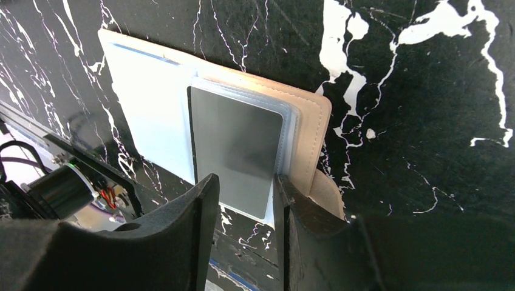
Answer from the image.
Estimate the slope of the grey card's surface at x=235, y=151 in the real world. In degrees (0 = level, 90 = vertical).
3 degrees.

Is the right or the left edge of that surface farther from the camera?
Left.

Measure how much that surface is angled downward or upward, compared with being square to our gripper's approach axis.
Up by 13 degrees.

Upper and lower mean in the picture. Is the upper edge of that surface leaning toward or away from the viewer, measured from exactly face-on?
Toward.

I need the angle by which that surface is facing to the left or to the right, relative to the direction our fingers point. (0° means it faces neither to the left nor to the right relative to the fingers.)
Left by 31 degrees.

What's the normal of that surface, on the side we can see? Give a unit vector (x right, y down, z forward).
(-0.49, 0.52, -0.70)

